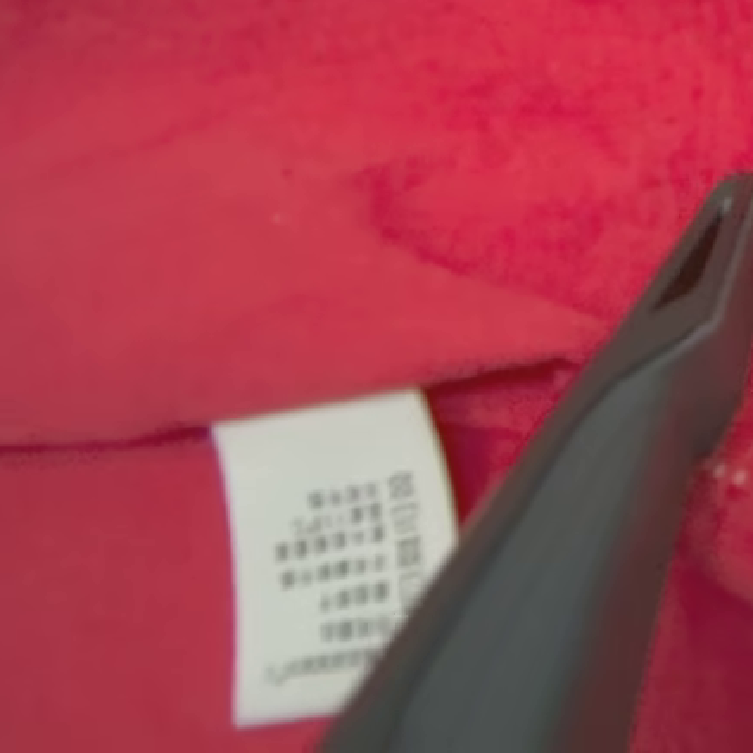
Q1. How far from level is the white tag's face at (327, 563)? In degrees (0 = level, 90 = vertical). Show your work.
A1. Normal (right, down, forward): (-0.61, -0.01, -0.79)
Up: (-0.62, -0.13, -0.77)
Result: 7 degrees.

